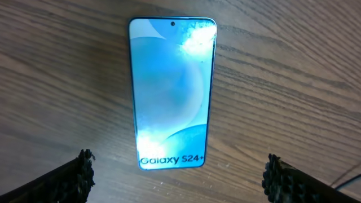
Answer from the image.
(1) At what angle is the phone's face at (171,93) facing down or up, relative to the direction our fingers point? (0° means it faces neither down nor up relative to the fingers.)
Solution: 4° up
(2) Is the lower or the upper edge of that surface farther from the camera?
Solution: Lower
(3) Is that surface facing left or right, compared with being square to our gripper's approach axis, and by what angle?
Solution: 6° right
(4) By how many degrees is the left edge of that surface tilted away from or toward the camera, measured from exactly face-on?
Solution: 3° toward
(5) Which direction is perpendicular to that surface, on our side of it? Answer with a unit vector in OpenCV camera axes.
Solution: x=0.10, y=0.38, z=-0.92
